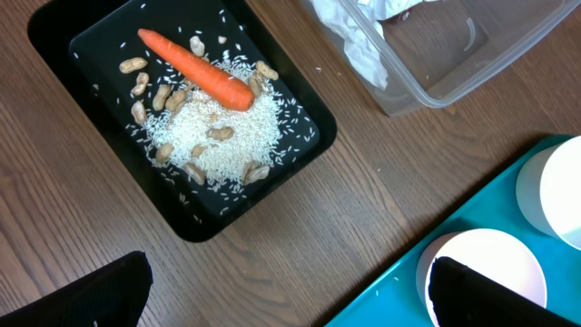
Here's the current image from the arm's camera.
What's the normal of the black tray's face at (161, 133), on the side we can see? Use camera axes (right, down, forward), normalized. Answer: x=0.06, y=-0.06, z=-1.00
